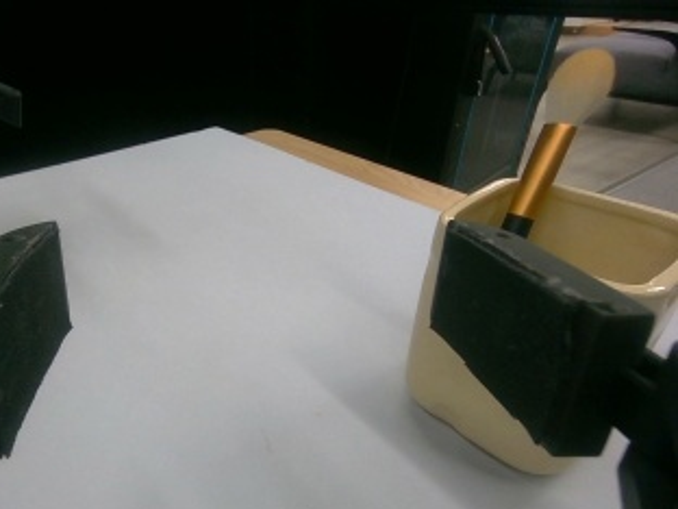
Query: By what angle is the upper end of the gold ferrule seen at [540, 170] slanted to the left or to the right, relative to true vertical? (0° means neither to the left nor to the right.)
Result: right by 7 degrees
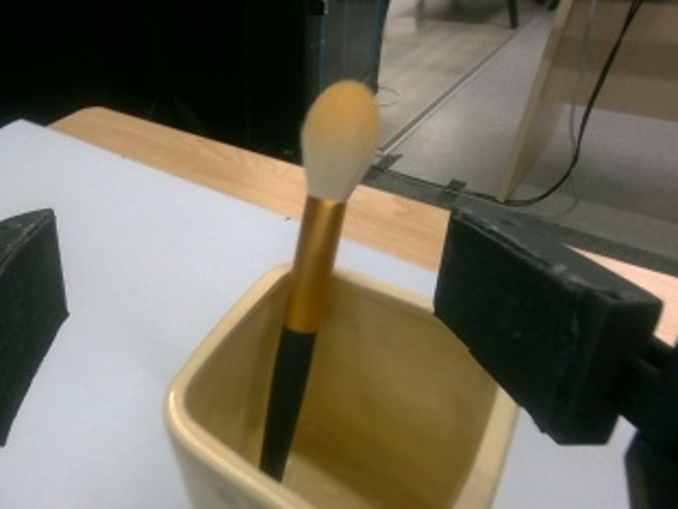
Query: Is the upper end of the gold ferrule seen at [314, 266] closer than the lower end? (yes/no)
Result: yes
